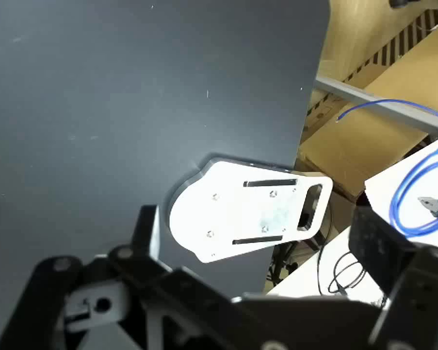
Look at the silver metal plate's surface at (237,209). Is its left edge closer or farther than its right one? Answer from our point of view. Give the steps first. Normal (right, down, forward): (0.33, 0.44, -0.83)
Result: Closer.
